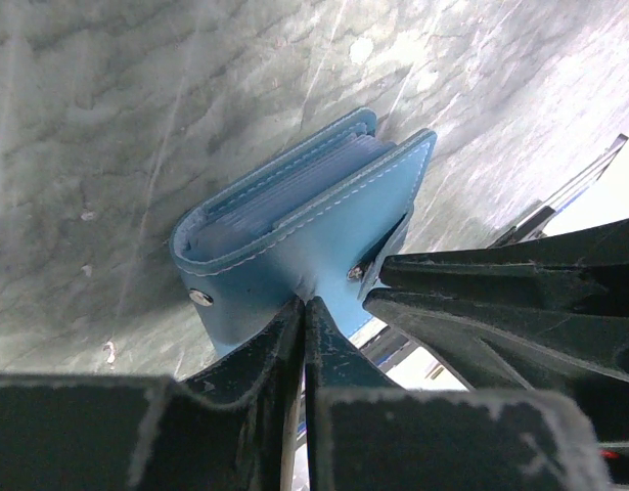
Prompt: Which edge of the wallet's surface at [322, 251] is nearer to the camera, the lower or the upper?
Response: Upper.

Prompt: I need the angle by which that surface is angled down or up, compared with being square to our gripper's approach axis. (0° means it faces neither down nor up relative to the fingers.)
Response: Down by 5 degrees.

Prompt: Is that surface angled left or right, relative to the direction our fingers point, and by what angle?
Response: Right by 40 degrees.

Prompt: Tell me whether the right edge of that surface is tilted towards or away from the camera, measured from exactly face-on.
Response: Away.

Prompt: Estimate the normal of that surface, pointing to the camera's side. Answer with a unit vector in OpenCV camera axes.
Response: x=0.62, y=0.64, z=-0.45

